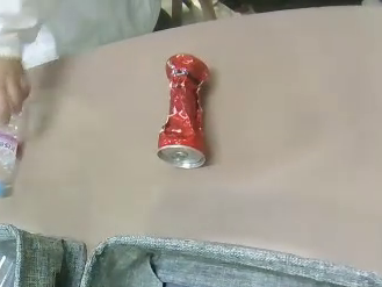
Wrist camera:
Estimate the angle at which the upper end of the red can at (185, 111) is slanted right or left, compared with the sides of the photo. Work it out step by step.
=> Ends: upper (188, 54); lower (180, 167)
Result: right by 4°
